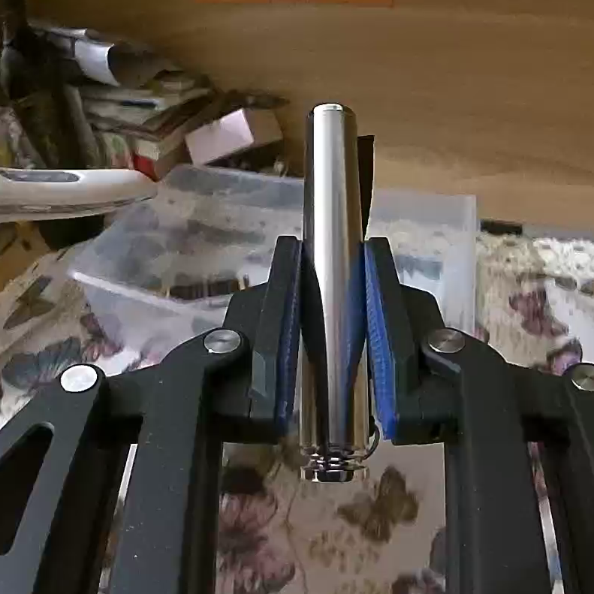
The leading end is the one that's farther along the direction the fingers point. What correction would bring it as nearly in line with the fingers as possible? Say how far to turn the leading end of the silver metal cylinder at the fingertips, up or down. turn it 40 deg down
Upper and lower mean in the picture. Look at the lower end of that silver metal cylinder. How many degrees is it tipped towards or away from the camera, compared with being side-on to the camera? 19 deg towards
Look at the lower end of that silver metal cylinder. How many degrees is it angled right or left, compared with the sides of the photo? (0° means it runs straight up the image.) 1 deg right
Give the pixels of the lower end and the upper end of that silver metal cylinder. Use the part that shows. [337, 481] and [329, 103]
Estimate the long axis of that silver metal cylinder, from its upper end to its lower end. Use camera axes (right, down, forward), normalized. x=-0.01, y=0.96, z=-0.27
